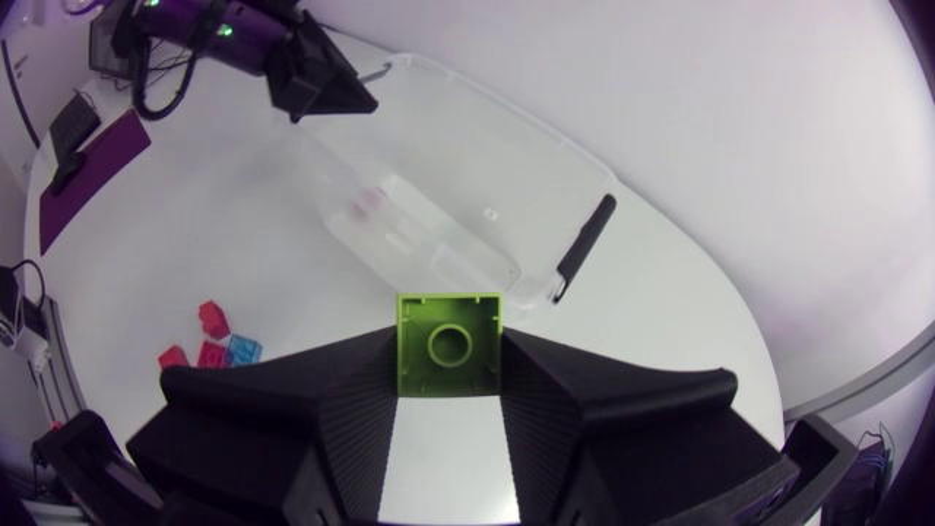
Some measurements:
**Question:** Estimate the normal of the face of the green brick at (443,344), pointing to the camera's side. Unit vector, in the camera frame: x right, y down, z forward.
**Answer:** x=0.12, y=-0.21, z=-0.97

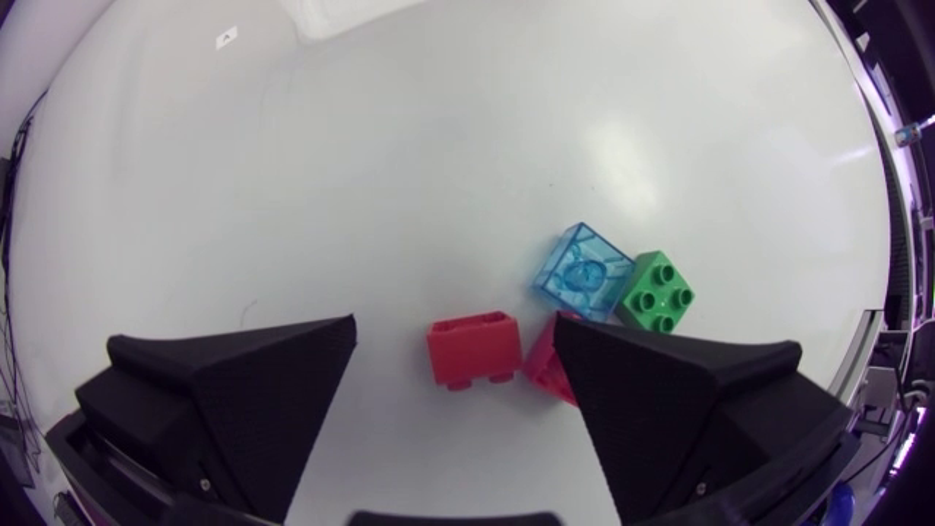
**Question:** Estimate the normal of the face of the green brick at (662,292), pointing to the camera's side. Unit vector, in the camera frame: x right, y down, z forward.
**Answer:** x=0.04, y=-0.04, z=-1.00

